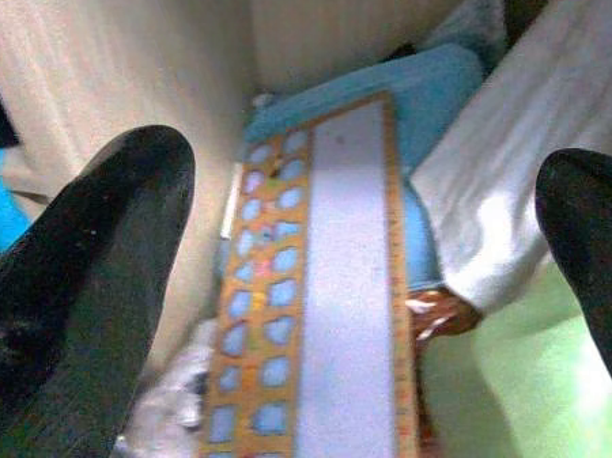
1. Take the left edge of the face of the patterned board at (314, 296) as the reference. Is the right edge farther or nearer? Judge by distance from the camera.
nearer
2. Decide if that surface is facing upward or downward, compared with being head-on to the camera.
up
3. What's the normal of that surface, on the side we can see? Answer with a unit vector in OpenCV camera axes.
[-0.54, -0.45, -0.71]
